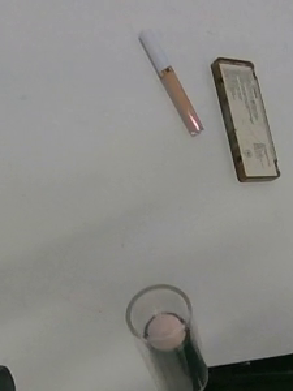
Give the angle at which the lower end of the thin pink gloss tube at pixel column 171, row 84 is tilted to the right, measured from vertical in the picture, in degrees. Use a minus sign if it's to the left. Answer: 29
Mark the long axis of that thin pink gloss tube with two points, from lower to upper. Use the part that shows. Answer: column 198, row 133 and column 142, row 31
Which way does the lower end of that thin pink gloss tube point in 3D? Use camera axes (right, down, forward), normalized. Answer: x=0.51, y=0.86, z=-0.04
